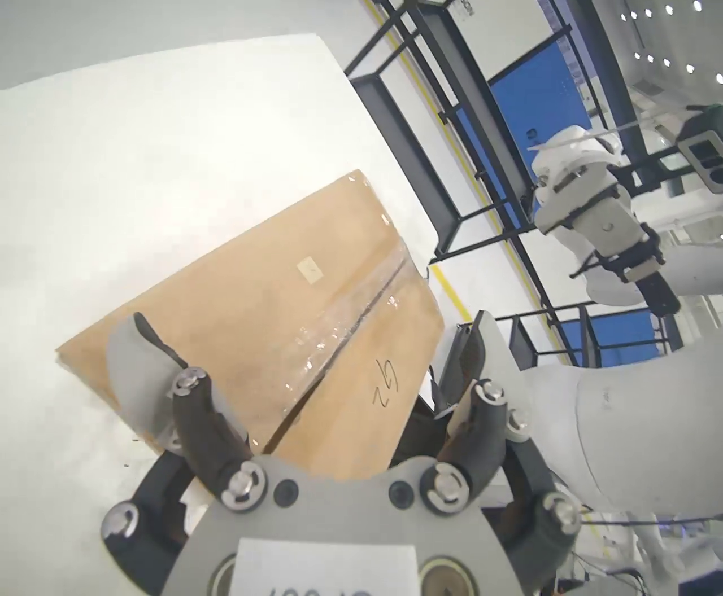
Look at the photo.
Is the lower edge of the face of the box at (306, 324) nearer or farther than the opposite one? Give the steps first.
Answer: Normal (right, down, forward): [0.71, -0.21, -0.68]
Result: Nearer
